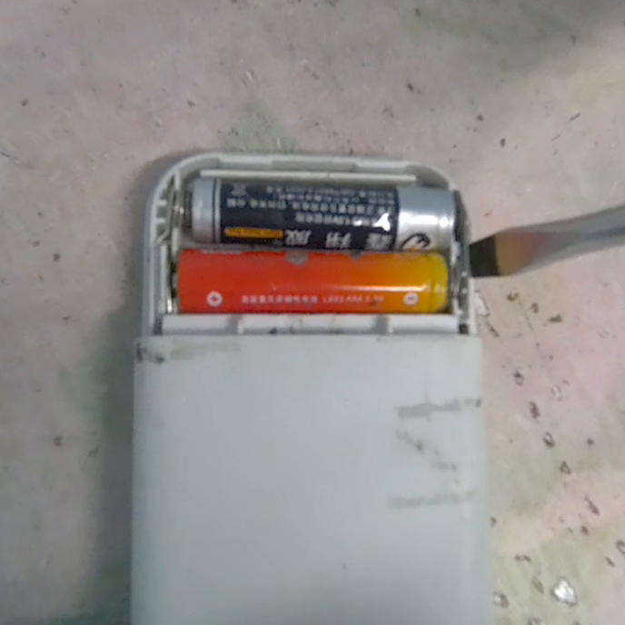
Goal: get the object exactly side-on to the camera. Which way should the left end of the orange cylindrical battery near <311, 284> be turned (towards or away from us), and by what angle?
Turn it 5° away from us
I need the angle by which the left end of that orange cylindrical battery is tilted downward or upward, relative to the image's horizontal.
1° upward
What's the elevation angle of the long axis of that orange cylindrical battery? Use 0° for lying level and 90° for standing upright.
3°
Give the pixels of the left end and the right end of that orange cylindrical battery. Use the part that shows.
<175, 281> and <445, 287>
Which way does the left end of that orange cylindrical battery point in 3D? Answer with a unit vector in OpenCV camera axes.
x=-1.00, y=-0.02, z=-0.08
